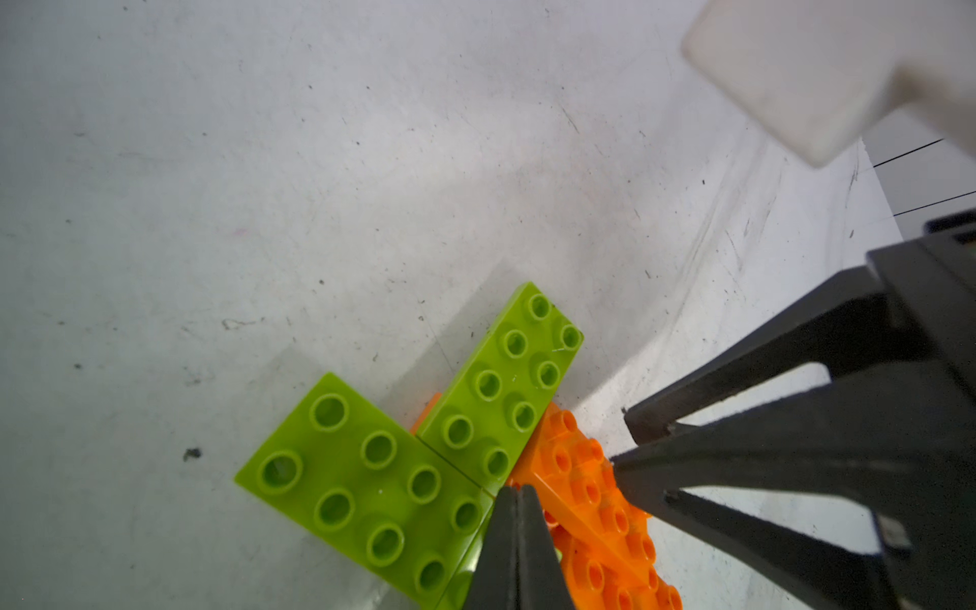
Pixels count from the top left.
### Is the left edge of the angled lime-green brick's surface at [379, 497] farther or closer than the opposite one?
closer

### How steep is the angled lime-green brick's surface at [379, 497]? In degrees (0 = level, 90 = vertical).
1°

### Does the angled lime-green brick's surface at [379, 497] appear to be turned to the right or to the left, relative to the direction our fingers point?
right

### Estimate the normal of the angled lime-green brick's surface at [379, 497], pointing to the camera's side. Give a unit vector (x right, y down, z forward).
x=0.40, y=-0.18, z=-0.90

